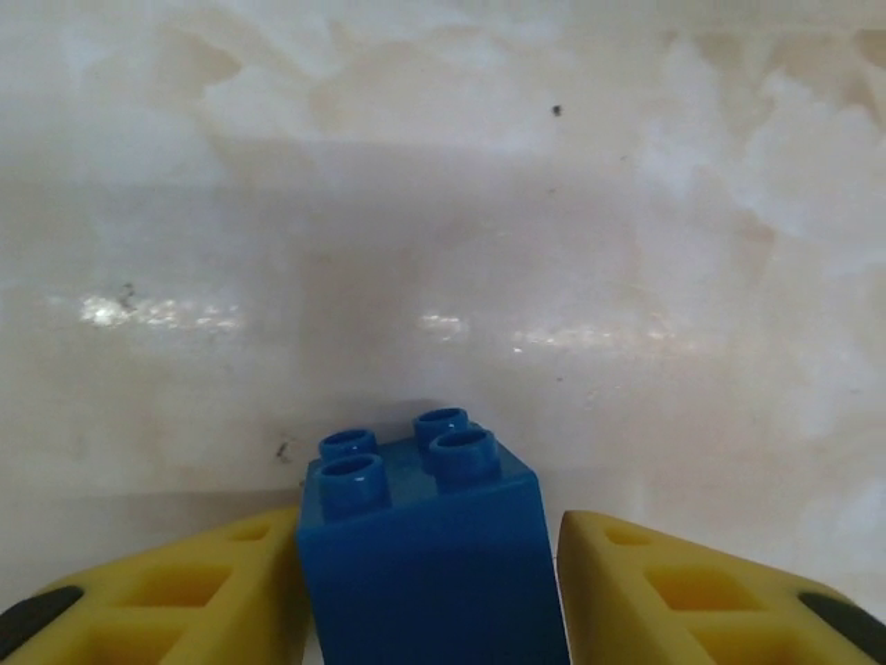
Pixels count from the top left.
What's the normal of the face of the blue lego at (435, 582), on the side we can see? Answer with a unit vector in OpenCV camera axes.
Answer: x=0.12, y=0.08, z=-0.99
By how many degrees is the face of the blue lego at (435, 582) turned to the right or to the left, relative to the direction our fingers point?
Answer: right by 7°
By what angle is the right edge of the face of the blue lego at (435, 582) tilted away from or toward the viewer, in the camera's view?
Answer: away by 7°
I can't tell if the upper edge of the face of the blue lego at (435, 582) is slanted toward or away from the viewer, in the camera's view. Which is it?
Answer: toward
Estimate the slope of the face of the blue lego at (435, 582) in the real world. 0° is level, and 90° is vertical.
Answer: 4°
